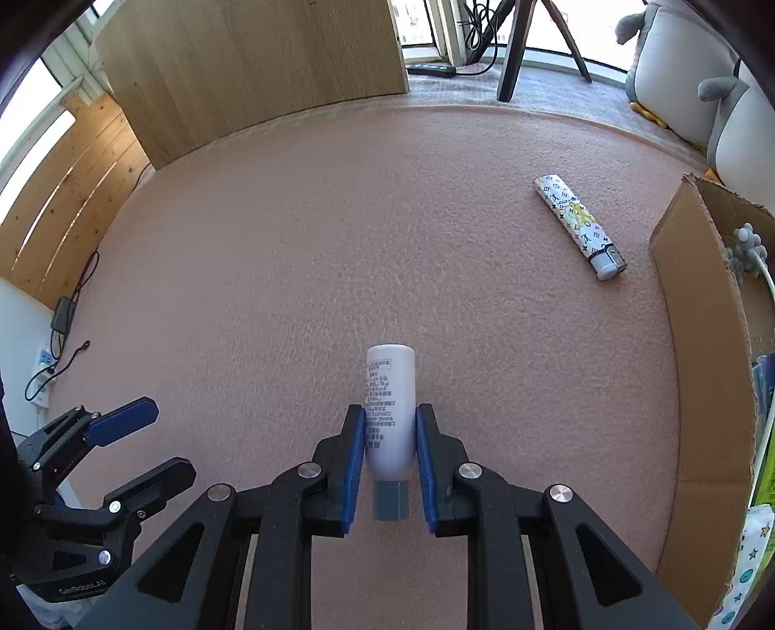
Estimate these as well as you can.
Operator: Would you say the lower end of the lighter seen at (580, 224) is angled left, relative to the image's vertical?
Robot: no
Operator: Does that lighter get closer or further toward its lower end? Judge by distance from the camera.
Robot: closer
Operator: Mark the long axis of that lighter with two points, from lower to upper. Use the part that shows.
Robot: (615, 277) and (540, 175)
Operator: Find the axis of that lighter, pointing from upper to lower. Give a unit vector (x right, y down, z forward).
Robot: [0.25, 0.85, -0.46]
